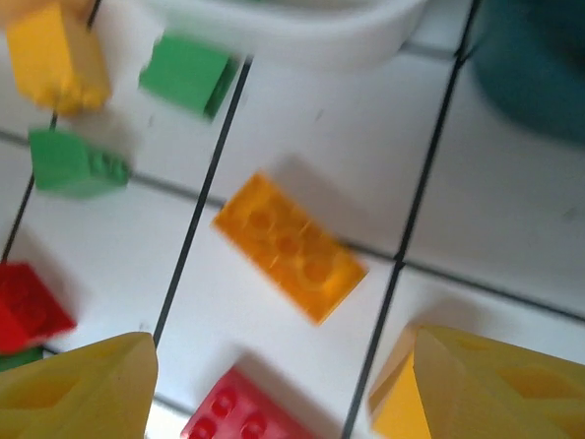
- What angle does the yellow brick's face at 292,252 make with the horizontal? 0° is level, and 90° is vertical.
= 1°
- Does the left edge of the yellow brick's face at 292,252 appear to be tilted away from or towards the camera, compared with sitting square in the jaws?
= away
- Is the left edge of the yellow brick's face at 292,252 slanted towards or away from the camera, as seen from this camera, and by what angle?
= away by 8°
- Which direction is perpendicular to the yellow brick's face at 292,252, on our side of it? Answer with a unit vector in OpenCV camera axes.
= [-0.13, -0.10, -0.99]
